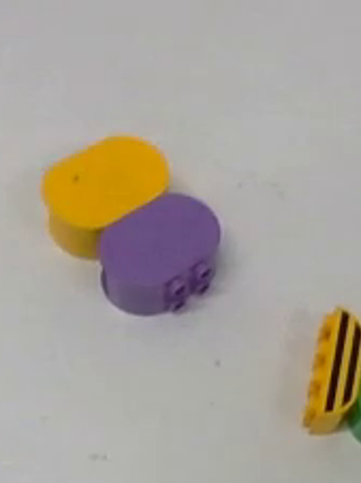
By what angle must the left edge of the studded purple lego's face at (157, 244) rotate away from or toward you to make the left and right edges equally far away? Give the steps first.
Normal (right, down, forward): [0.05, -0.50, -0.86]
Result: turn it away from me by 2 degrees
